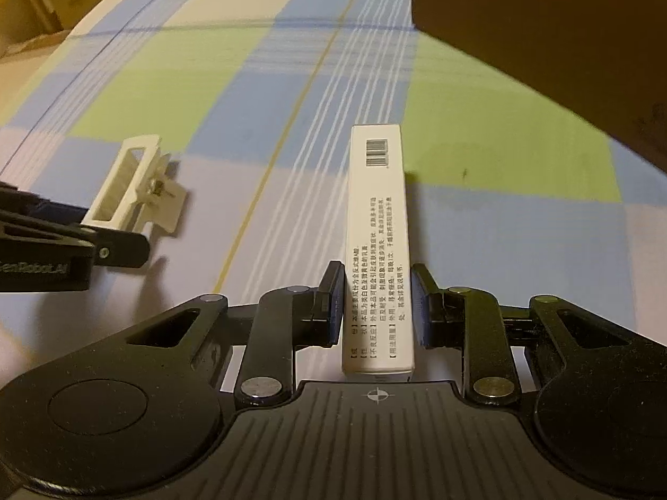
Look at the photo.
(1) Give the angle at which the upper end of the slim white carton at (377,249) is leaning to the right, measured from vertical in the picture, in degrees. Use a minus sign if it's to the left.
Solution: -1
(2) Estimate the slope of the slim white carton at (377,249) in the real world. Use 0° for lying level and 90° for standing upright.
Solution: 3°
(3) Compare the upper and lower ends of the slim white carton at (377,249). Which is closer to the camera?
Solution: the lower end
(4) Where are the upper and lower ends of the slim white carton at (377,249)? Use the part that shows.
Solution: (375,124) and (380,374)
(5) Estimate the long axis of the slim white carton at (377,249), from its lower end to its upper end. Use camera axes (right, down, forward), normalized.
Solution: (0.05, -0.86, 0.51)
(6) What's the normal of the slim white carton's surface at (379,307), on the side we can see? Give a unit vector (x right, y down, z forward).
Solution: (-0.14, -0.54, -0.83)
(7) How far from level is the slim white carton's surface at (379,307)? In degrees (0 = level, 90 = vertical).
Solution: 5°
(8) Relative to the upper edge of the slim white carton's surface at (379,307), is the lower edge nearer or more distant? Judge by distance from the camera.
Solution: nearer
